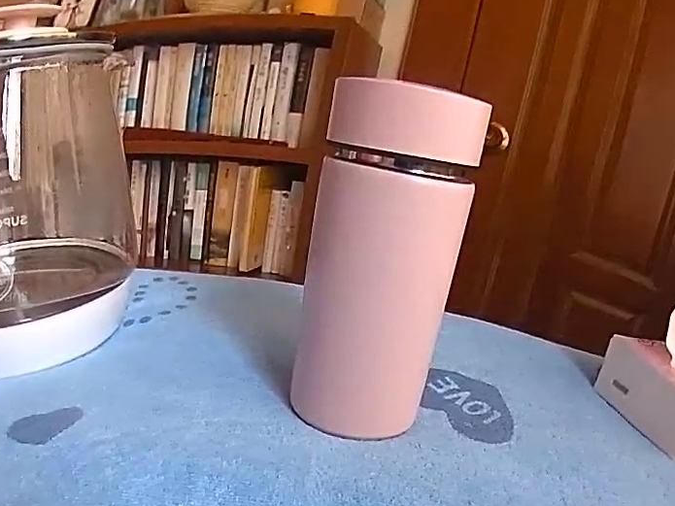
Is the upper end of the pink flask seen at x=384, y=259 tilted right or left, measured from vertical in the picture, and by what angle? 11° right
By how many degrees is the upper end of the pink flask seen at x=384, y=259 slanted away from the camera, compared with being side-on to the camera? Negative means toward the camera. -15
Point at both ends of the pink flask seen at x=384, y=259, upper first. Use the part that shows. x=419, y=84 and x=349, y=437
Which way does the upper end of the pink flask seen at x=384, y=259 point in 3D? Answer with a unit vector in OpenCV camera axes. (0.15, -0.96, -0.24)
